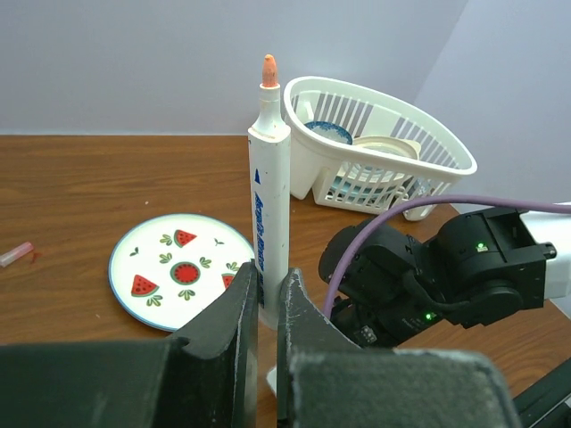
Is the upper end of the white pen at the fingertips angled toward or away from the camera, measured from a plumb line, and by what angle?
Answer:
4° away from the camera
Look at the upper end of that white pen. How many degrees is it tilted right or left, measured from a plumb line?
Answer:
16° left
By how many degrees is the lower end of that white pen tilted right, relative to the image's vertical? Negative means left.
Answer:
1
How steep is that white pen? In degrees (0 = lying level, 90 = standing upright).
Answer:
74°
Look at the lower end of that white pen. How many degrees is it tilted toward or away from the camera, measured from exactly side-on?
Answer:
36° away from the camera
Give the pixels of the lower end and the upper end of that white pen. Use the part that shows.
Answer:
(272, 328) and (269, 54)
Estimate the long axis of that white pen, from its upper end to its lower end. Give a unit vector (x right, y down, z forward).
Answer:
(-0.01, 0.83, 0.56)
